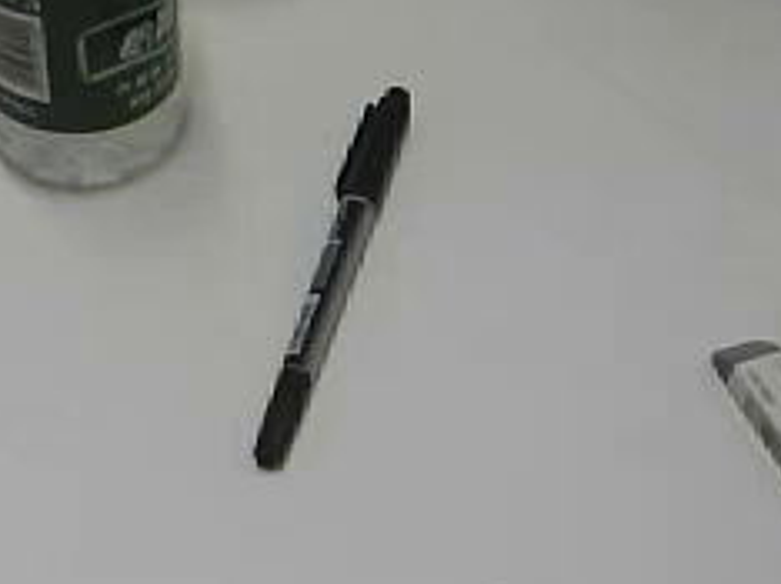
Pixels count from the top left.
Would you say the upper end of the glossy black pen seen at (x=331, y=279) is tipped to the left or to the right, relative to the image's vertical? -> to the right
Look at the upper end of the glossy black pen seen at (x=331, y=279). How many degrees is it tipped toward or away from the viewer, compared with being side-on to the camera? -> away from the viewer by 39 degrees
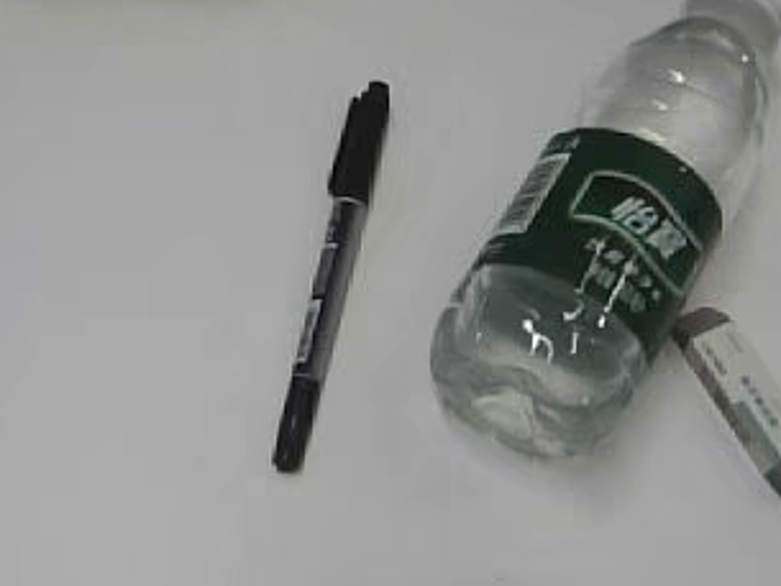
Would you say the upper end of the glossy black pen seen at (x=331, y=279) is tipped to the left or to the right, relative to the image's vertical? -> to the right
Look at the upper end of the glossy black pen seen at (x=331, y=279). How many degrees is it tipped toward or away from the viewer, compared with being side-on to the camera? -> away from the viewer by 29 degrees
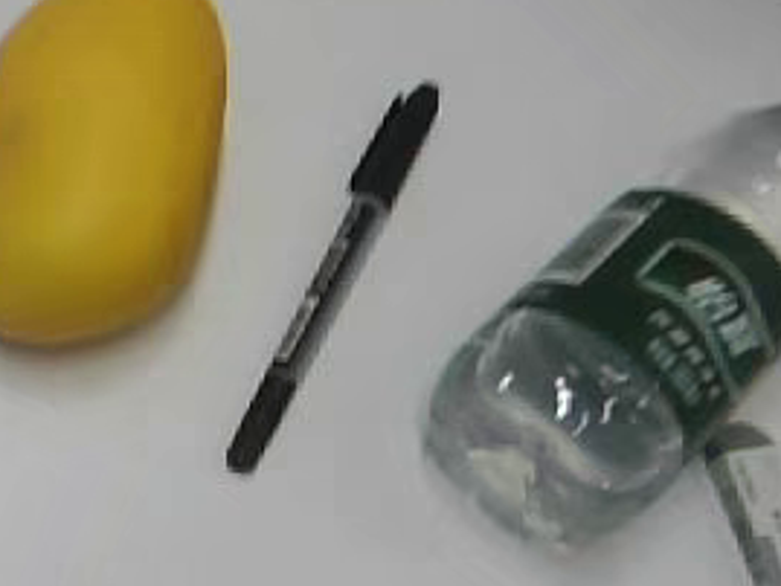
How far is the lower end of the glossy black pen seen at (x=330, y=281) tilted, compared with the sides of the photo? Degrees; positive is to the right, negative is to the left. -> -26
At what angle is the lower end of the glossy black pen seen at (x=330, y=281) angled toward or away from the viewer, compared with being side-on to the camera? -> toward the viewer by 33 degrees
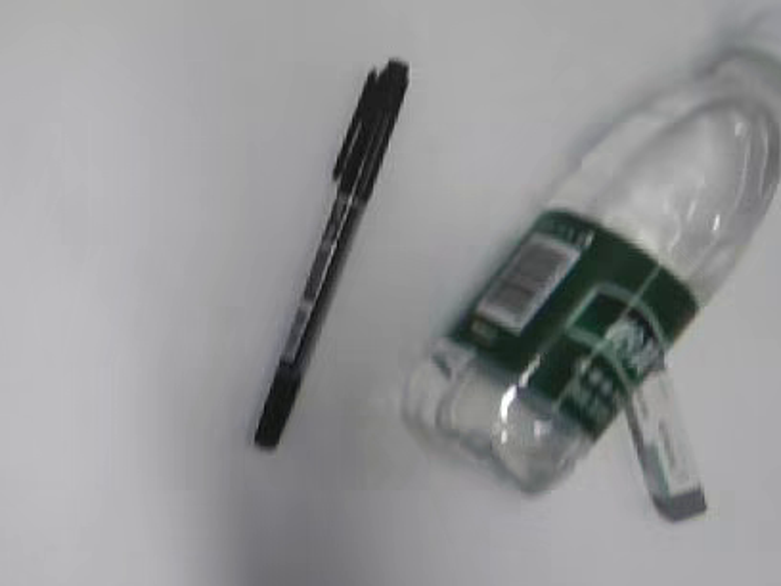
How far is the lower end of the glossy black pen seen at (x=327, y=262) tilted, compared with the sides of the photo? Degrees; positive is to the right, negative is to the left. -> -18
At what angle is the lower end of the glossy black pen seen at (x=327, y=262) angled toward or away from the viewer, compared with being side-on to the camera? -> toward the viewer by 4 degrees
